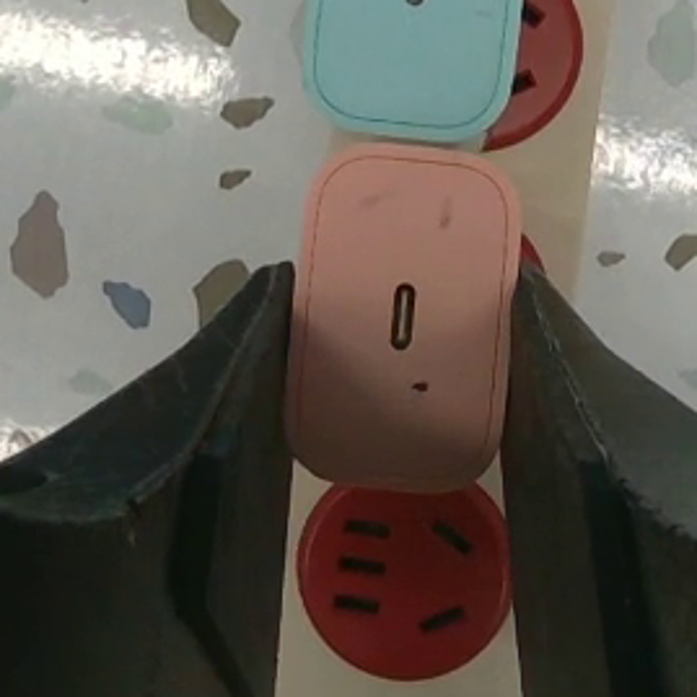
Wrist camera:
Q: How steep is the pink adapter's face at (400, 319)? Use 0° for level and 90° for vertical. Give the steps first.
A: Normal (right, down, forward): (-0.08, 0.09, -0.99)
Up: (-0.10, 0.12, -0.99)
Result: 2 degrees
